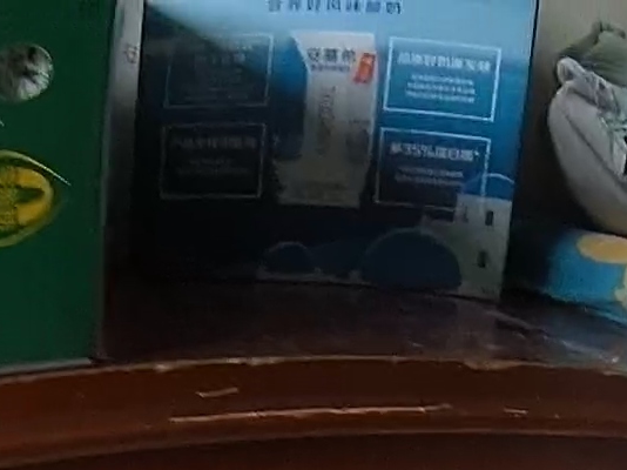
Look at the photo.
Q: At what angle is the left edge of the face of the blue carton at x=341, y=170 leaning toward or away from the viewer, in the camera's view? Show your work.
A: Normal (right, down, forward): x=-0.14, y=0.04, z=-0.99
Result: away from the viewer by 6 degrees
